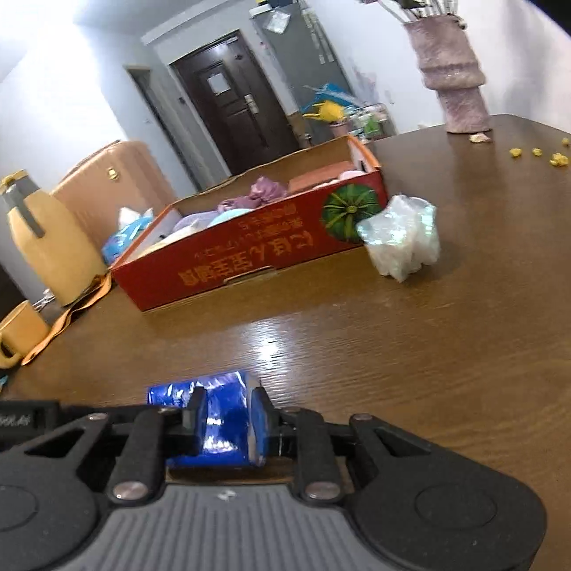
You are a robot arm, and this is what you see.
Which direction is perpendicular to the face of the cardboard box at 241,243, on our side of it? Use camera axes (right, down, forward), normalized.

(-0.06, 0.59, -0.80)

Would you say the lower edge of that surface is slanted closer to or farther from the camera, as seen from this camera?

Farther from the camera

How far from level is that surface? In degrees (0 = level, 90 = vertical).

88°

